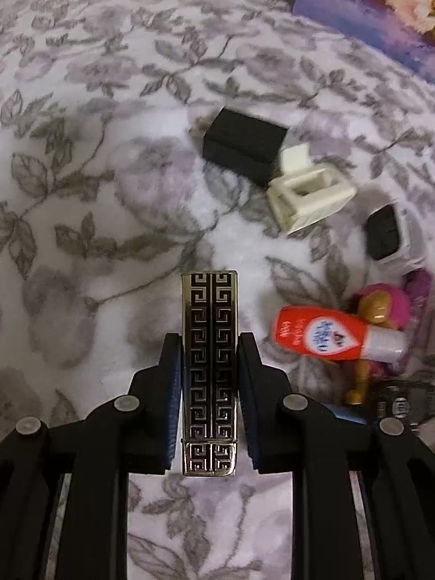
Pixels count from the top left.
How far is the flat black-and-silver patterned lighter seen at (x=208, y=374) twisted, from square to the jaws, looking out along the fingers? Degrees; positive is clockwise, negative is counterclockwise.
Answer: 1
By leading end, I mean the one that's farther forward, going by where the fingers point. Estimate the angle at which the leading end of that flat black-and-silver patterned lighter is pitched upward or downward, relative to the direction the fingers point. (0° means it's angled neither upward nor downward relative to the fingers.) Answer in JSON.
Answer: {"direction": "up", "degrees": 60}
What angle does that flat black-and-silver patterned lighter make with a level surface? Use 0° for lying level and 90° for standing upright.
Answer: 5°
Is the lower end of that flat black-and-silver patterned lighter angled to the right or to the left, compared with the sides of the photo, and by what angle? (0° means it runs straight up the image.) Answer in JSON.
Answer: {"direction": "left", "degrees": 1}
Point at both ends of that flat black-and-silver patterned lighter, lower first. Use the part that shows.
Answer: (x=206, y=476) and (x=210, y=270)
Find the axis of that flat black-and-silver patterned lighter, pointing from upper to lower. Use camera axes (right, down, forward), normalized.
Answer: [-0.01, 0.99, -0.17]
